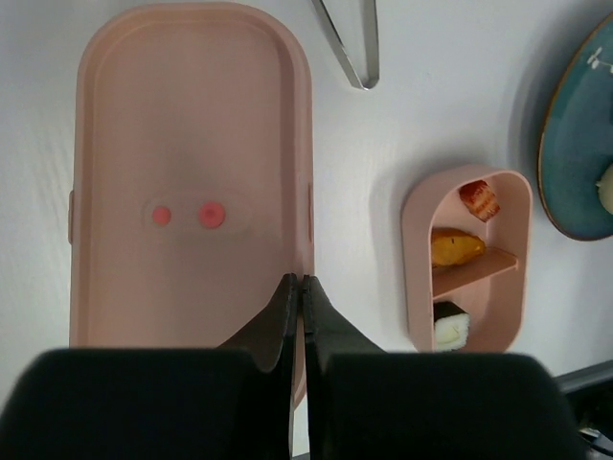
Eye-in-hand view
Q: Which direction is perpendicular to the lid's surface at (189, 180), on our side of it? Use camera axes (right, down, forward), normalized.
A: [-0.03, -0.01, -1.00]
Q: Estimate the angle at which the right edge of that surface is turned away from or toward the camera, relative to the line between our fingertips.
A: toward by 2 degrees
